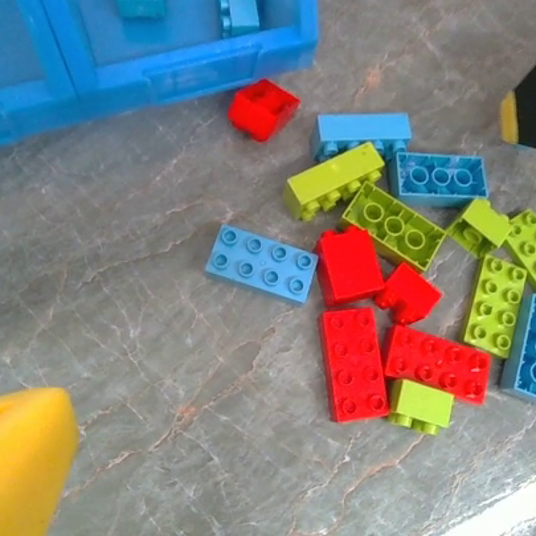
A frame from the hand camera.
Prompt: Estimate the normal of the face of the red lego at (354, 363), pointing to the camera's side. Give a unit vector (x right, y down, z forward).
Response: x=0.06, y=-0.25, z=-0.97

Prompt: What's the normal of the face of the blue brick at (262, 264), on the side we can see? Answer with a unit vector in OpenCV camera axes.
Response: x=0.07, y=-0.24, z=-0.97

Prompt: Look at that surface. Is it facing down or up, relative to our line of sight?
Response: up

